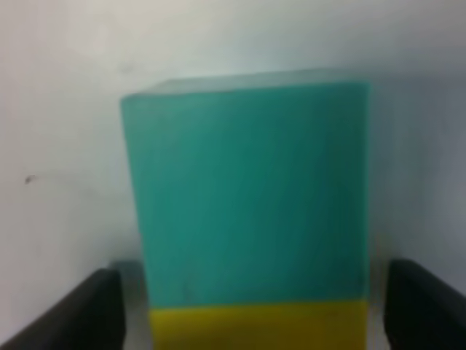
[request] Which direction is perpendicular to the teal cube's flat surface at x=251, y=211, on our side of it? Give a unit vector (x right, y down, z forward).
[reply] (-0.01, 0.28, -0.96)
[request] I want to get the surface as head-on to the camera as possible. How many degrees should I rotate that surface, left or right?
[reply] Turn it left by 2 degrees.
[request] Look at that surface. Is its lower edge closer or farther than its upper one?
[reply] Farther.
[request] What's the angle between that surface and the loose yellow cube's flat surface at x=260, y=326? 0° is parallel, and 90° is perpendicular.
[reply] 1 degree.
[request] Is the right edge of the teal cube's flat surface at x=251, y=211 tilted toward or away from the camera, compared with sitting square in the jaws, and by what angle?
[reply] Toward by 2 degrees.
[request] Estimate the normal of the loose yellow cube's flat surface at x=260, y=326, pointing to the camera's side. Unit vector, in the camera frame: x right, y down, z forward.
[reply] (-0.01, 0.26, -0.97)
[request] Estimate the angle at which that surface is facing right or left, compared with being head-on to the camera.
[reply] Right by 3 degrees.
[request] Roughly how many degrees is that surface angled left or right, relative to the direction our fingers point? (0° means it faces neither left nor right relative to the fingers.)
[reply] Left by 2 degrees.
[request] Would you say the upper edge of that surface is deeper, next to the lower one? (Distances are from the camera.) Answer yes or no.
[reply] No.
